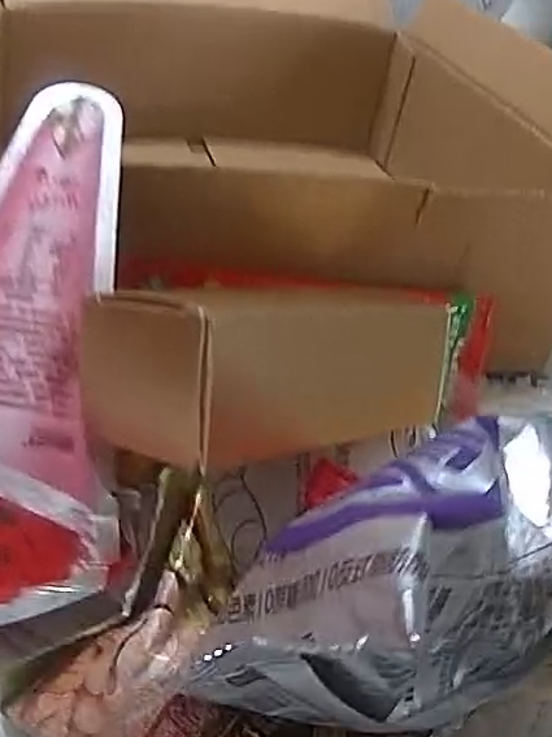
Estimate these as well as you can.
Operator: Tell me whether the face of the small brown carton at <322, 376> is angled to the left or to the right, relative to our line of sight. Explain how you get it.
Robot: Normal (right, down, forward): x=0.74, y=0.20, z=-0.65
Result: right
